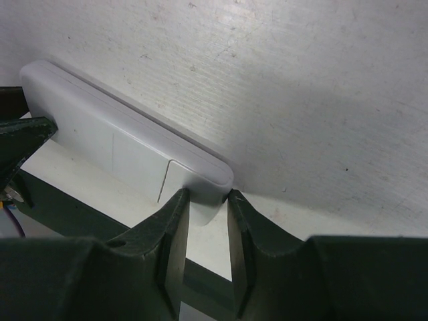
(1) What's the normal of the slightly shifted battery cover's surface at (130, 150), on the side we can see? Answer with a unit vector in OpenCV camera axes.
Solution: [-0.38, 0.59, -0.71]
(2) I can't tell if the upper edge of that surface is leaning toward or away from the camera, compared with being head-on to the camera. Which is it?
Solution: toward the camera
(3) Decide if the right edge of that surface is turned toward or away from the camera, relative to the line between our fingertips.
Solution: toward the camera
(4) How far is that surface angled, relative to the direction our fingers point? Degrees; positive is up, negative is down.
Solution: 10
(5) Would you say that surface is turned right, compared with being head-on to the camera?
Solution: no
